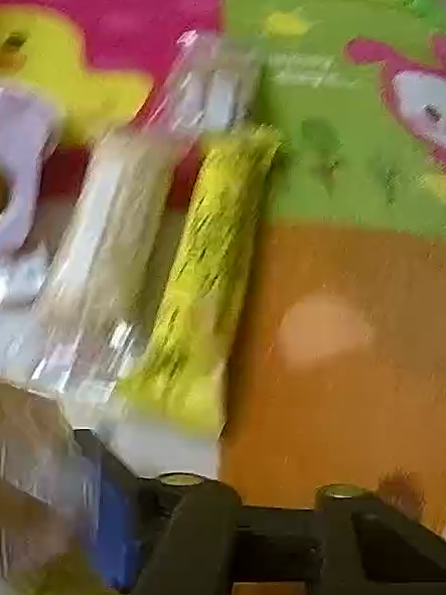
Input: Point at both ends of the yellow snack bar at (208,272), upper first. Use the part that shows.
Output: (243,121) and (166,422)
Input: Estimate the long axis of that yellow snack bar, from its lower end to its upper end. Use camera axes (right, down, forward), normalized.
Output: (0.18, -0.74, 0.64)
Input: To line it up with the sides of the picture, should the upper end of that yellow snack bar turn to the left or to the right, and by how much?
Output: Turn it left by 14 deg.
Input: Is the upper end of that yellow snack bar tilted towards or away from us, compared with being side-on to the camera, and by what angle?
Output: Away by 44 deg.
